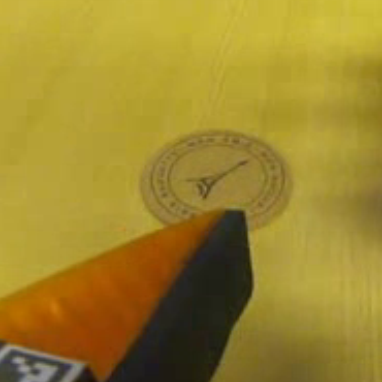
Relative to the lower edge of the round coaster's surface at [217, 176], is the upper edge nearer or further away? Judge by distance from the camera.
Further away
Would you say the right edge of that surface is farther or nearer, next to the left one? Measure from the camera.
Nearer
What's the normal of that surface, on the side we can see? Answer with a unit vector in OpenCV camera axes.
x=-0.15, y=-0.60, z=-0.79
